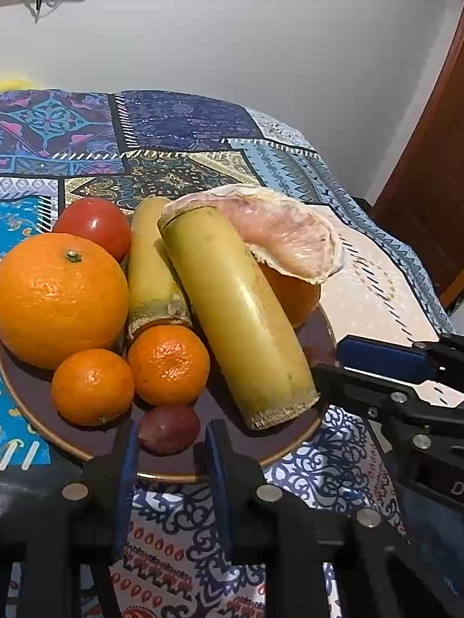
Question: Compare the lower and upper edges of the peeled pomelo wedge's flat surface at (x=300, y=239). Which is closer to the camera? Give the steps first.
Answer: Normal (right, down, forward): x=-0.23, y=-0.49, z=-0.84
Result: The lower edge.

